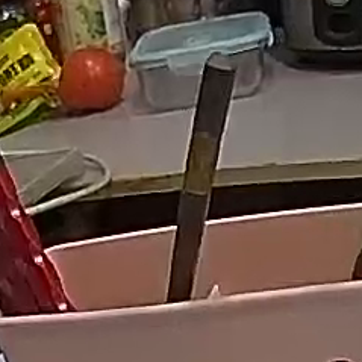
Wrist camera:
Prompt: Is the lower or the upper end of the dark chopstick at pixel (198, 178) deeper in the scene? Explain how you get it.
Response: Ends: upper (223, 55); lower (177, 303)
Axis, lower to upper (right, down, forward): (0.11, -0.76, -0.64)
Result: the lower end

